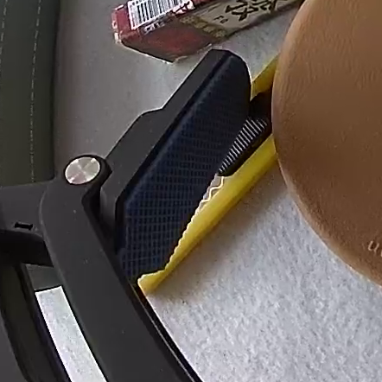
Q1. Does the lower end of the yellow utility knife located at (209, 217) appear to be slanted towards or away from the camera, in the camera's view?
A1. Away from the camera.

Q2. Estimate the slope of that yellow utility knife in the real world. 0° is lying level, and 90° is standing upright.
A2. 5°.

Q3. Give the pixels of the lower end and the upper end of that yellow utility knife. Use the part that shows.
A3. (144, 294) and (275, 138)

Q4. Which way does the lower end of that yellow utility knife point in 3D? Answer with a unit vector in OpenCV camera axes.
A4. x=-0.54, y=0.65, z=0.53

